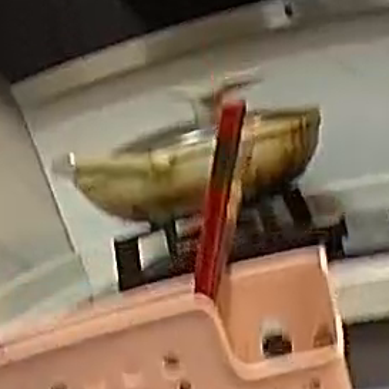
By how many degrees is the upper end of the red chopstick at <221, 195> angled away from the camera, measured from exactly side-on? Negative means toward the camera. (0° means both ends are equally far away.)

-14

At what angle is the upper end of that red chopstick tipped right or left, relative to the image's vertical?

Right by 8 degrees.

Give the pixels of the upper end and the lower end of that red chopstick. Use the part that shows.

<235, 94> and <207, 297>

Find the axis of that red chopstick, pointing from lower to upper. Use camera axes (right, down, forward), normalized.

(0.11, -0.96, -0.24)

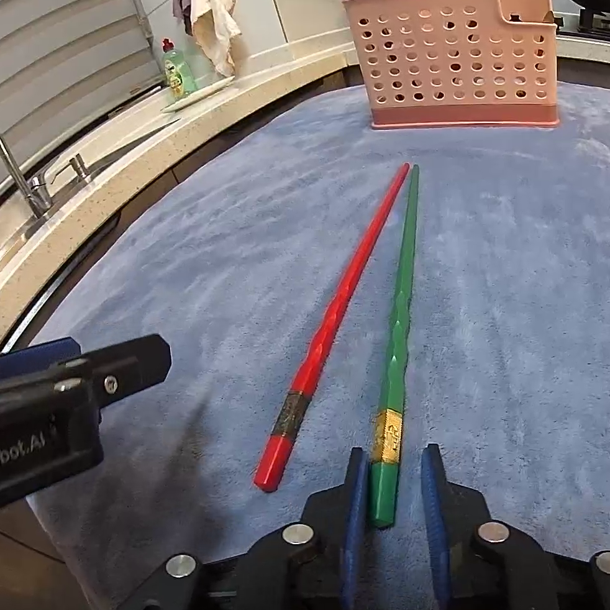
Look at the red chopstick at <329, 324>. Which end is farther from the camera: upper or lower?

Upper.

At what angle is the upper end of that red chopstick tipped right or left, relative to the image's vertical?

Right by 24 degrees.

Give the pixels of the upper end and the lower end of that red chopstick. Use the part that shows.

<408, 163> and <262, 491>

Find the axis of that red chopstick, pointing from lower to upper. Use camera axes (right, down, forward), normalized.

(0.36, -0.70, 0.61)

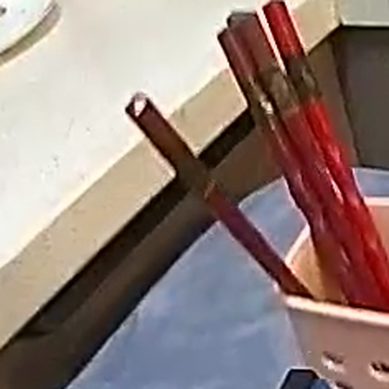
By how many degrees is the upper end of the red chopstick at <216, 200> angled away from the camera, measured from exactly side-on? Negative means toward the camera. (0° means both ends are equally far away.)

-42

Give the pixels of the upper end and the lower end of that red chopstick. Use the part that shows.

<131, 99> and <305, 300>

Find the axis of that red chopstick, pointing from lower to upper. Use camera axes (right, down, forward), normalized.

(-0.51, -0.57, -0.65)

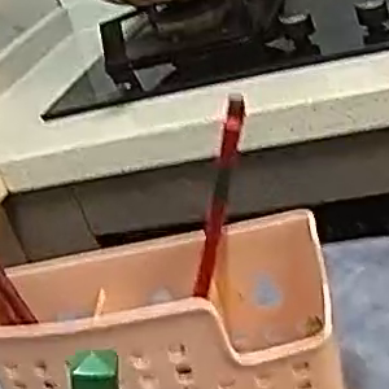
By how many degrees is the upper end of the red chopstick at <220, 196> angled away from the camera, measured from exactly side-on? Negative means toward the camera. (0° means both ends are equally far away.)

-34

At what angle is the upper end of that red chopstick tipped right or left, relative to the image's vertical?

Right by 10 degrees.

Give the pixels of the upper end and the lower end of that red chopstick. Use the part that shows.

<237, 95> and <201, 298>

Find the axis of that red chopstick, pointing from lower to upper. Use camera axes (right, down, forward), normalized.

(0.13, -0.82, -0.56)

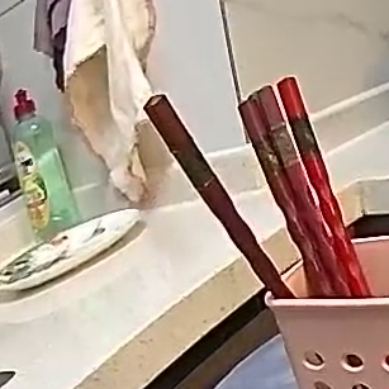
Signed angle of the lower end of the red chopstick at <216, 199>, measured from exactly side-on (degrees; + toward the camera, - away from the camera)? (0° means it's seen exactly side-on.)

-23

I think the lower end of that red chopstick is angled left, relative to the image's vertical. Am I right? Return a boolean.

False

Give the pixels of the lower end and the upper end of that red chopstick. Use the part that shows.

<286, 300> and <150, 97>

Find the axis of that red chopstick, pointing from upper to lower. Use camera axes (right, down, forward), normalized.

(0.55, 0.75, 0.36)

